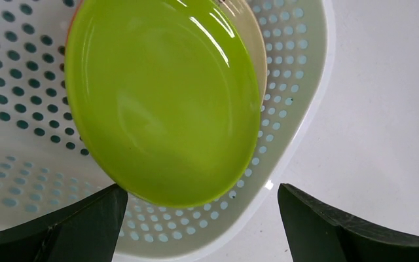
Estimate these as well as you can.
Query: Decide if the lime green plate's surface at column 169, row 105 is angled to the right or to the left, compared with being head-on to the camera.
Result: right
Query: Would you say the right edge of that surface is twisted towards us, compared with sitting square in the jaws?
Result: no
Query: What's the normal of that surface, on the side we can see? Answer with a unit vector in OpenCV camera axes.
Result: [0.38, 0.02, -0.93]
